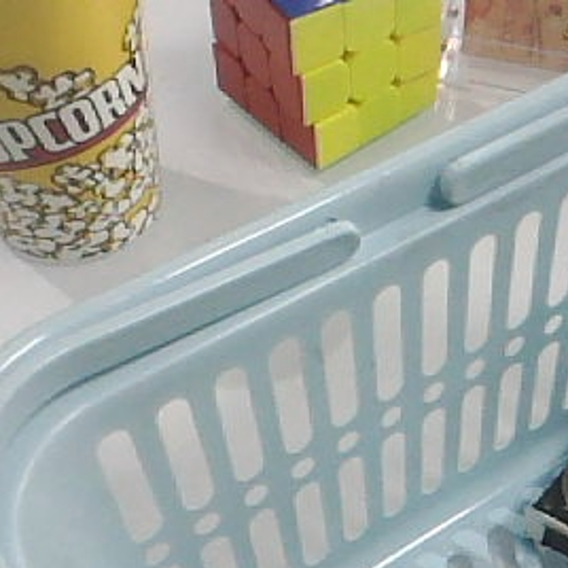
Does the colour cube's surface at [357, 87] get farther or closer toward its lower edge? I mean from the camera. Farther.
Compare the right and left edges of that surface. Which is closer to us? Left.
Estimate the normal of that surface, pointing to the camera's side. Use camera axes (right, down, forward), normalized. [0.57, 0.58, -0.59]
